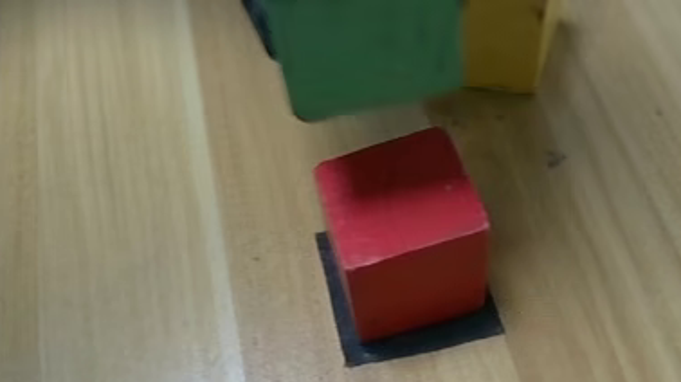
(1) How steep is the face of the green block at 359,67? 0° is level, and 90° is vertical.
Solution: 78 degrees.
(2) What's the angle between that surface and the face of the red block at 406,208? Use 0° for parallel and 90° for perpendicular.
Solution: 77 degrees.
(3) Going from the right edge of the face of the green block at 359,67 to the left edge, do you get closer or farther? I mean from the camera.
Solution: Closer.
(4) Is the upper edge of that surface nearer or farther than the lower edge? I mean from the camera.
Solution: Nearer.
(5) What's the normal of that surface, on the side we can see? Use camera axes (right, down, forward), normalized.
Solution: (0.13, 0.56, -0.82)
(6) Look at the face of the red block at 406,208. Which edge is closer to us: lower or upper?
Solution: Lower.
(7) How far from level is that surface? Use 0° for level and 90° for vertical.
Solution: 1 degree.
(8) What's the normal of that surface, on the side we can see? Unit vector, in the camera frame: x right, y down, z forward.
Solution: (-0.11, -0.65, -0.75)
